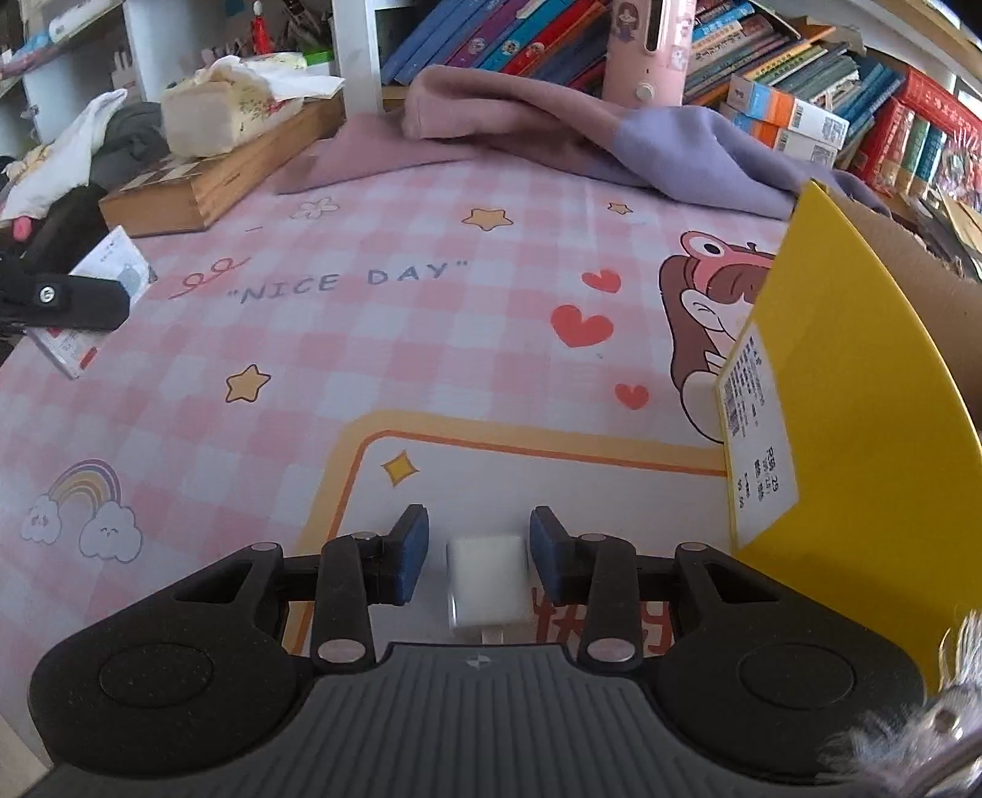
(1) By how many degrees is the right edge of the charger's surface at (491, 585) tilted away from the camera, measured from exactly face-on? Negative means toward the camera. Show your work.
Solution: Normal (right, down, forward): (0.06, -0.56, -0.82)
Result: 4
